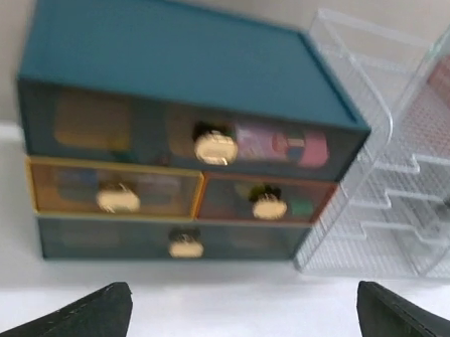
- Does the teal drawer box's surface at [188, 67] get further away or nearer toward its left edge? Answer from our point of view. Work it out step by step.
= Normal (right, down, forward): x=0.25, y=-0.76, z=-0.60
Result: Nearer
